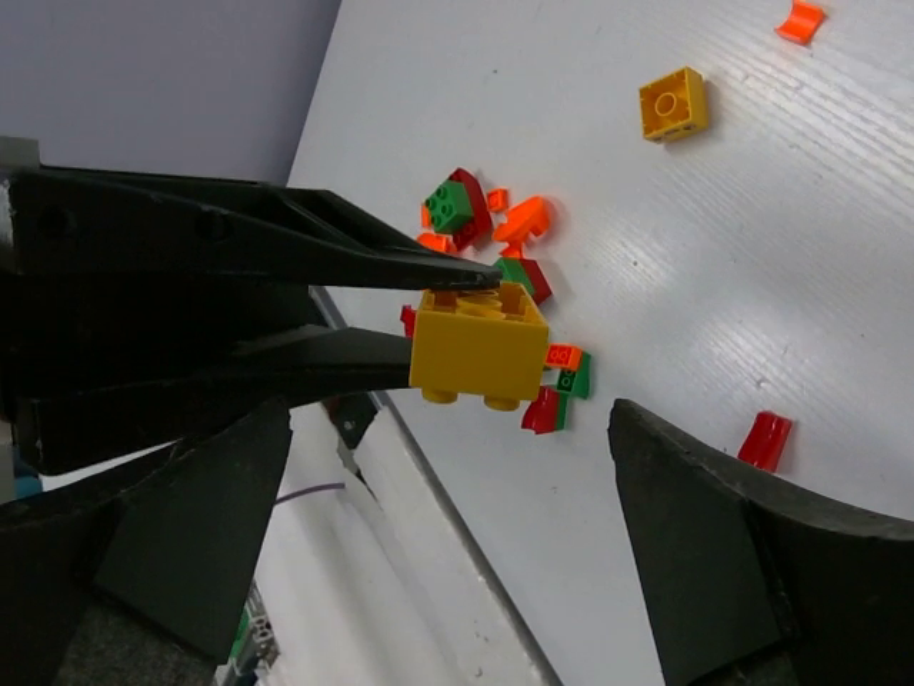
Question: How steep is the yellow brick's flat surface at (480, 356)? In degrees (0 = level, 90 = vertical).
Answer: 50°

